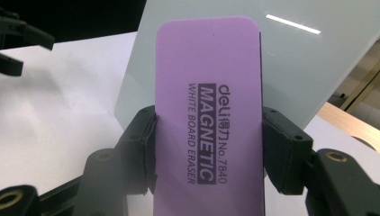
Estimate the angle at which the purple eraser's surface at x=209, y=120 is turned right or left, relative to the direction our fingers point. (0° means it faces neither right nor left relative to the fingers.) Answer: 9 degrees left
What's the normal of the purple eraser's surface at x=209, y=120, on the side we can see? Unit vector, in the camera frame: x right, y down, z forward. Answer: (-0.14, -0.05, -0.99)
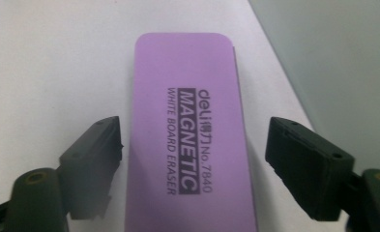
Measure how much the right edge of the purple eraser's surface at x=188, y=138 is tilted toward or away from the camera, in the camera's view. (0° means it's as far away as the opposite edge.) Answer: 2 degrees away
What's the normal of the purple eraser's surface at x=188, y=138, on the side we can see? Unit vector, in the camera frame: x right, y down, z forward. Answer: (0.03, -0.34, -0.94)
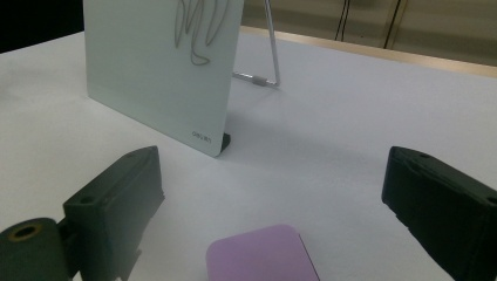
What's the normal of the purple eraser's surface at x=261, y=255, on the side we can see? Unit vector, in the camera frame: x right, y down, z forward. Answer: (-0.02, -0.74, -0.67)
